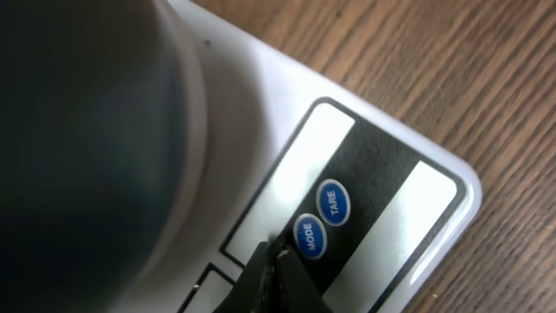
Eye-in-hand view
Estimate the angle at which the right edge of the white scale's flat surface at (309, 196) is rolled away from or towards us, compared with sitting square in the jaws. towards by 13 deg
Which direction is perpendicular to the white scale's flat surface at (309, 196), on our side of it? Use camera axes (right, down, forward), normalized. [-0.23, -0.02, -0.97]
